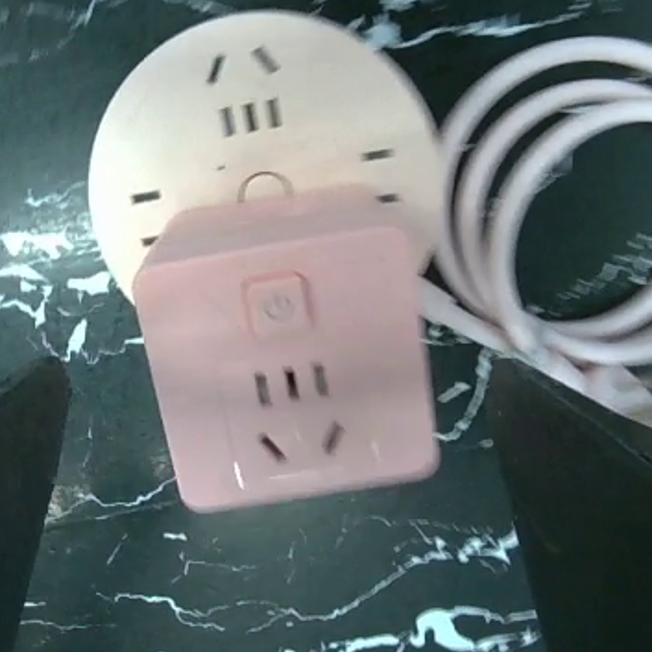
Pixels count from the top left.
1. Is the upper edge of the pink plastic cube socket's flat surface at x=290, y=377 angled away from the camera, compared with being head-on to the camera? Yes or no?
no
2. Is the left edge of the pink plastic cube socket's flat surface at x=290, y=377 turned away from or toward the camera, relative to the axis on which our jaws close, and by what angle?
2° toward the camera
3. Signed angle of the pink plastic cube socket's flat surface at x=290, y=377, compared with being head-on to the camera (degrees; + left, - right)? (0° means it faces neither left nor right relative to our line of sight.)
-2
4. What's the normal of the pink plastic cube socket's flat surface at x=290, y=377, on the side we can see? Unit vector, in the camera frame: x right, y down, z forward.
x=0.09, y=0.30, z=-0.95
